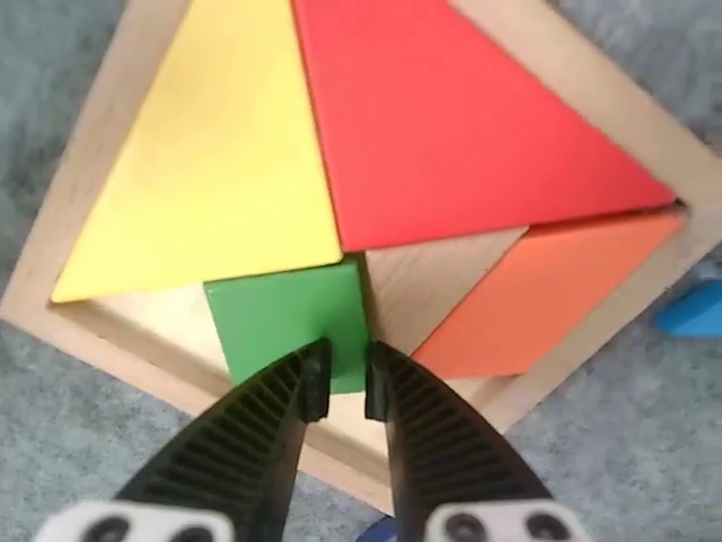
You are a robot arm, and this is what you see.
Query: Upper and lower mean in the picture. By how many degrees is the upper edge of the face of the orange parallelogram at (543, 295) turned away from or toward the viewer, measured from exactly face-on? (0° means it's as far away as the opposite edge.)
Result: Toward by 31 degrees
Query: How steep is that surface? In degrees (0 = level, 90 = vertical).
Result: 4 degrees
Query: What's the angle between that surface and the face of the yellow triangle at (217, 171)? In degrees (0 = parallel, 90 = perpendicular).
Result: 3 degrees
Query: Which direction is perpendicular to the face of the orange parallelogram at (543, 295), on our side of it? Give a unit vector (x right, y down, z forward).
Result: [-0.08, 0.46, -0.88]
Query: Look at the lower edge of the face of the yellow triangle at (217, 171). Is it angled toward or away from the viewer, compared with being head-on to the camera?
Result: Away
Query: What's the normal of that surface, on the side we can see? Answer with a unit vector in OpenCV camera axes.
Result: [-0.04, 0.44, -0.90]
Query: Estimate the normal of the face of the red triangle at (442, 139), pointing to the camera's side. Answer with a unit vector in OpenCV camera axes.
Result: [-0.08, 0.45, -0.89]
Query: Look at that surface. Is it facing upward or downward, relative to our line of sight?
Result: Down
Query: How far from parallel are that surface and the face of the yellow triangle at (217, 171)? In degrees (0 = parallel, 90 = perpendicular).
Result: 2 degrees
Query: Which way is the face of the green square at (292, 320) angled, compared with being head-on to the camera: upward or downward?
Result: Down
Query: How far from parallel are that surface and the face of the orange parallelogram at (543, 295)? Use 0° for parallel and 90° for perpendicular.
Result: 2 degrees
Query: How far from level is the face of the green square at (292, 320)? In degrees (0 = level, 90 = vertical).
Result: 4 degrees
